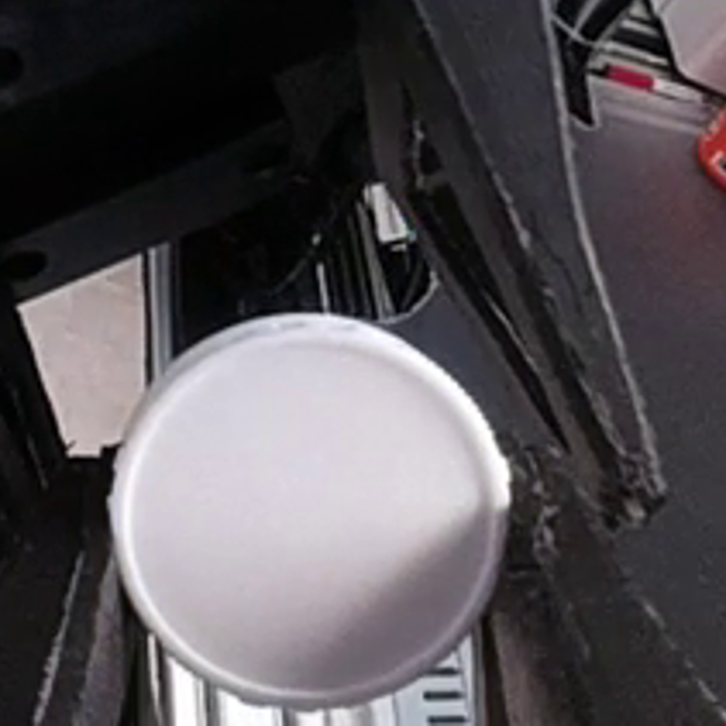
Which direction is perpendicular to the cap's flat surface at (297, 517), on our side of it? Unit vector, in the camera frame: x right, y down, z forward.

x=0.09, y=-0.03, z=-1.00

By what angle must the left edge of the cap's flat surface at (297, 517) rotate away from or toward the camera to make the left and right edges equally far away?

Turn it away from the camera by 2 degrees.

